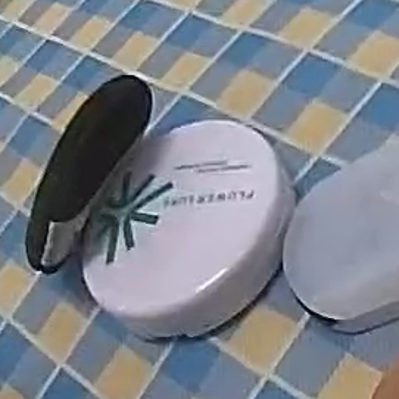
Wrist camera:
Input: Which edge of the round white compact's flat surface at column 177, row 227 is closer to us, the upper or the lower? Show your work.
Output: Normal (right, down, forward): [-0.44, -0.58, -0.69]
Result: Lower.
